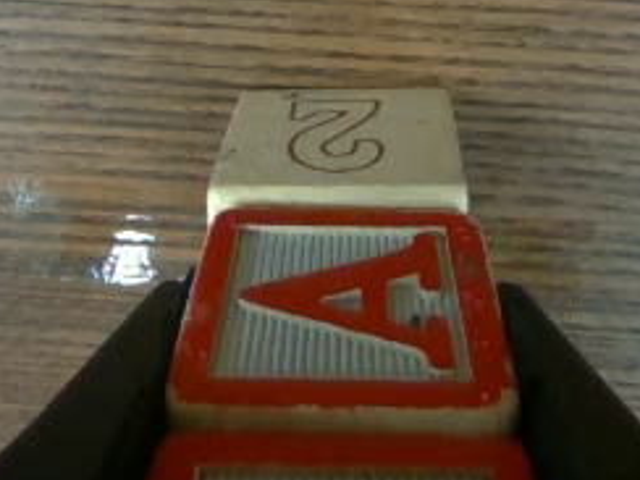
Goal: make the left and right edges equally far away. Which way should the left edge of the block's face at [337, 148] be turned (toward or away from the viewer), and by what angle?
Turn it 2 degrees toward the viewer
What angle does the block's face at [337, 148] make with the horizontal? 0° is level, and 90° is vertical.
88 degrees
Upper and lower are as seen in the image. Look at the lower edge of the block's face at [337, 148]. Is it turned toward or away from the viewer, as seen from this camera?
Toward
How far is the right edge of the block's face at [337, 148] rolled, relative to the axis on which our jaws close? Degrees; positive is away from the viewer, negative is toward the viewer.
-1
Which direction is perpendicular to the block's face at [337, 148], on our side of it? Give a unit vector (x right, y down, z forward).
(-0.03, -0.83, -0.56)
